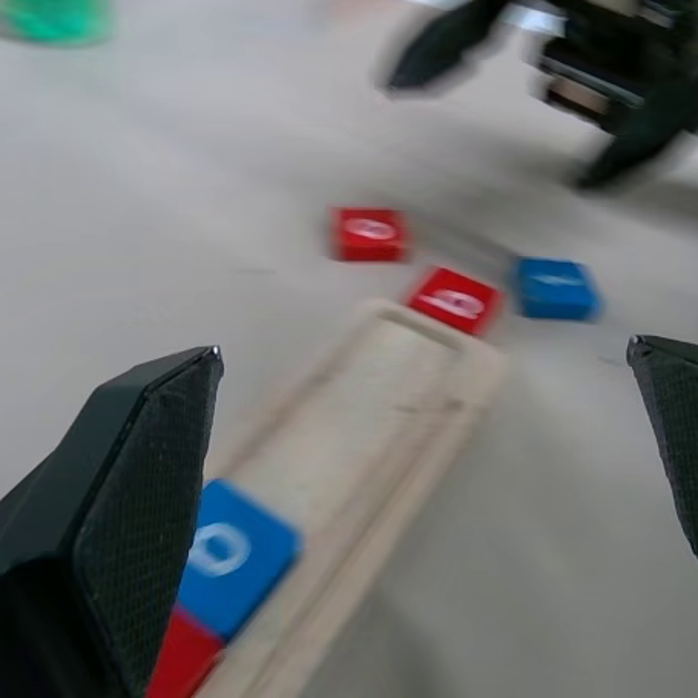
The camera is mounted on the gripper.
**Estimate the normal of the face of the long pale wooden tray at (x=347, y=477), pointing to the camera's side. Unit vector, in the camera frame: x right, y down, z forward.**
(0.03, -0.72, -0.69)

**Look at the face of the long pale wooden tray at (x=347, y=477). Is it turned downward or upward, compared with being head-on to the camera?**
up

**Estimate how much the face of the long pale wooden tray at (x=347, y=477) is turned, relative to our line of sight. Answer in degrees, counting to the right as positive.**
2

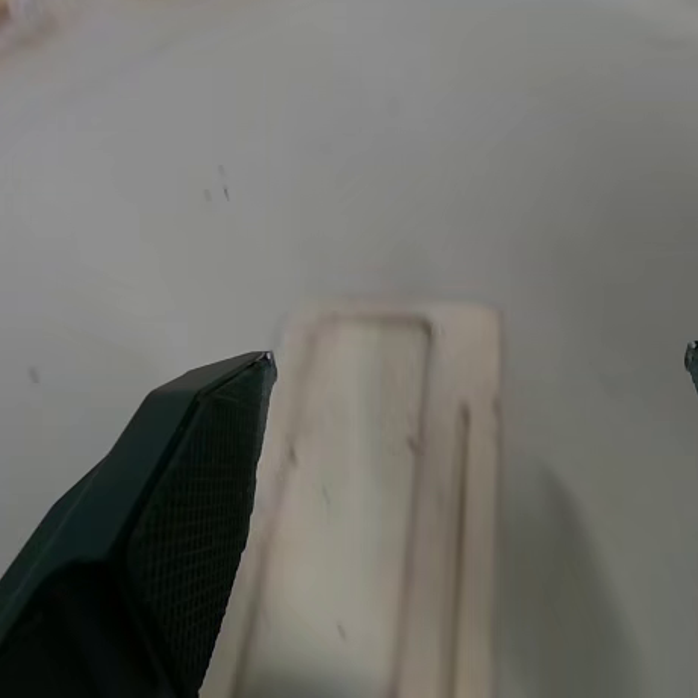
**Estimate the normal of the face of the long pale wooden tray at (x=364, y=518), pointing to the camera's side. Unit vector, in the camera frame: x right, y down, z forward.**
(-0.19, -0.54, -0.82)

